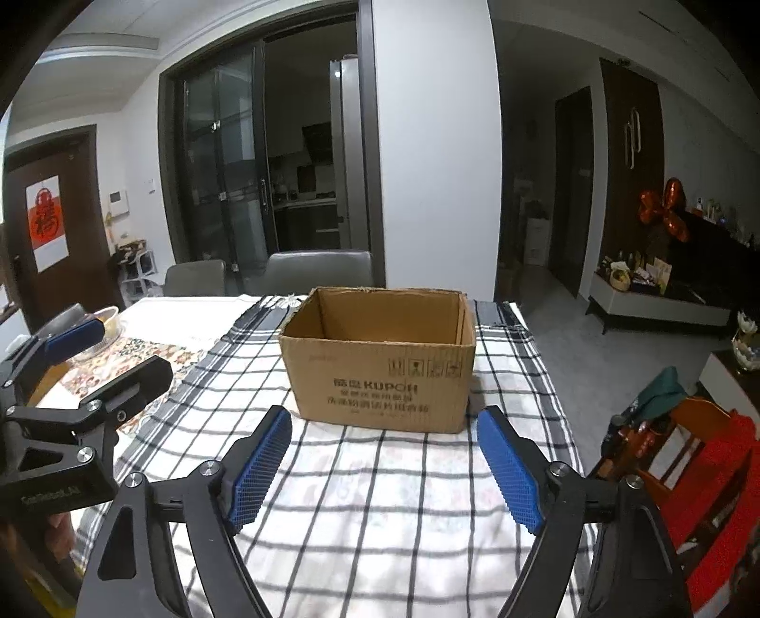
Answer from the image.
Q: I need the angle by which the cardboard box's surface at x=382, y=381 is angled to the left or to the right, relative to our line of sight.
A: left by 13 degrees
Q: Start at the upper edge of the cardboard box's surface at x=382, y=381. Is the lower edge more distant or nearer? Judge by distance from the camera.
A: more distant
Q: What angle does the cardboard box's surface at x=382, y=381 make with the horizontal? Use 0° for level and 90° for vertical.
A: 89 degrees
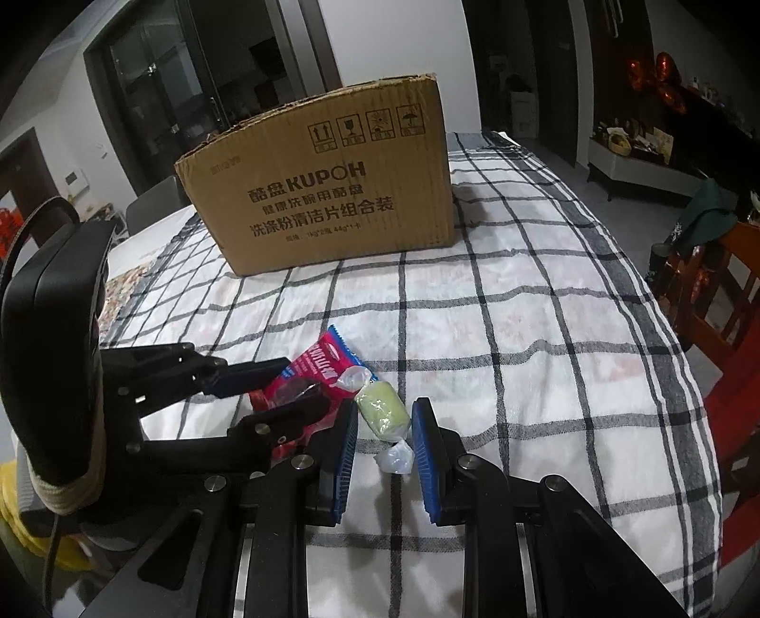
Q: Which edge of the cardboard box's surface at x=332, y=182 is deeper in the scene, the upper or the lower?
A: lower
